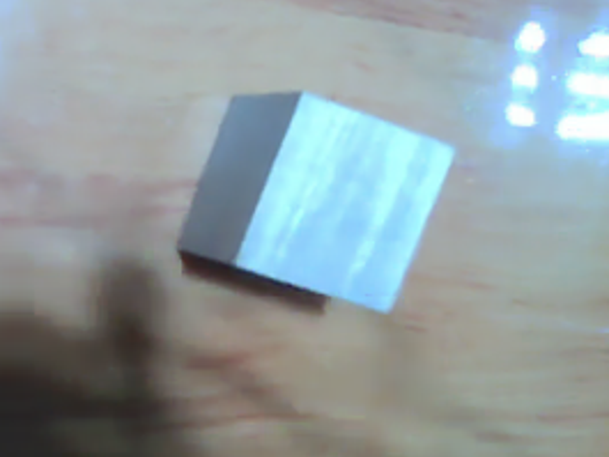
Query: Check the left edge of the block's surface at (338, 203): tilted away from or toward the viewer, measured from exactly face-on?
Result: Toward the viewer.
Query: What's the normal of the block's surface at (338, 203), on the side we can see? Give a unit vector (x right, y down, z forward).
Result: x=0.41, y=0.10, z=-0.91
